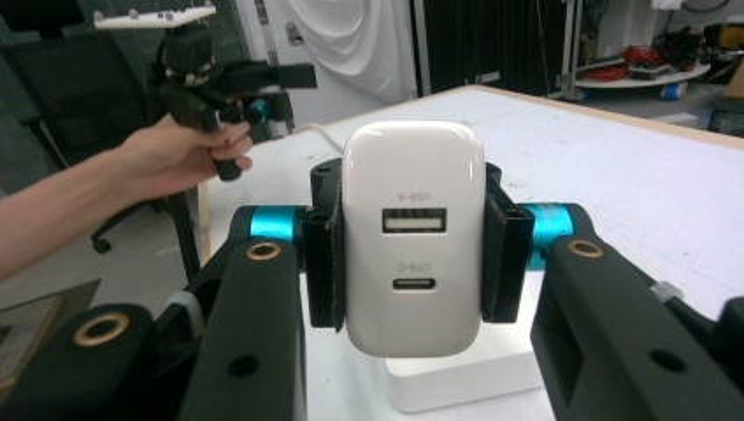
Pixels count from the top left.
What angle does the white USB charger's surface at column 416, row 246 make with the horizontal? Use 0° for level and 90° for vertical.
66 degrees

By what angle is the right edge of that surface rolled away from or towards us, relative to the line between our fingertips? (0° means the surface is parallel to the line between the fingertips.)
Towards by 1 degree

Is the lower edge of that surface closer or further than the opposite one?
Further

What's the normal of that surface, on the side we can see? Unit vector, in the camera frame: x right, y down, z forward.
[-0.02, 0.09, -1.00]

